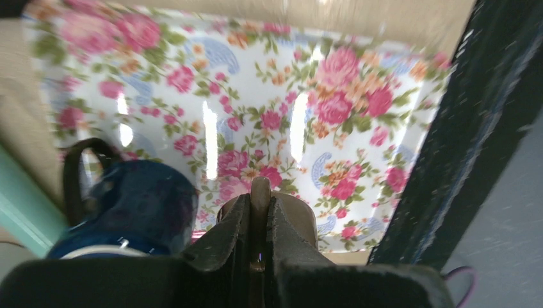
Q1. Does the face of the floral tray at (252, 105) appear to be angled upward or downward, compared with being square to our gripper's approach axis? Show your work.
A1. Normal (right, down, forward): x=0.15, y=0.45, z=-0.88
Fingers: x=0.01, y=-0.74, z=0.67
Result: up

